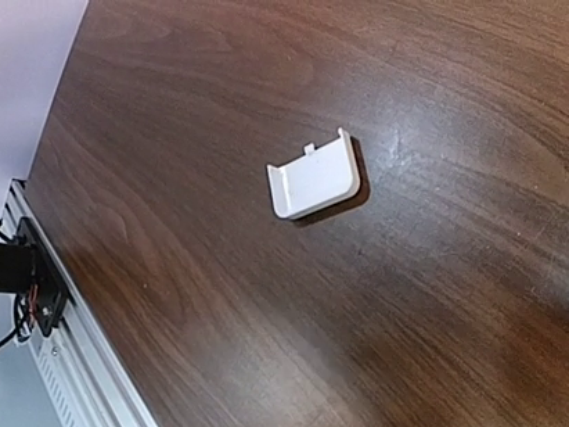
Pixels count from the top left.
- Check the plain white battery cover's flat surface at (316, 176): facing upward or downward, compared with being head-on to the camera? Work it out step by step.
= Normal (right, down, forward): [-0.66, -0.30, -0.69]
Result: upward
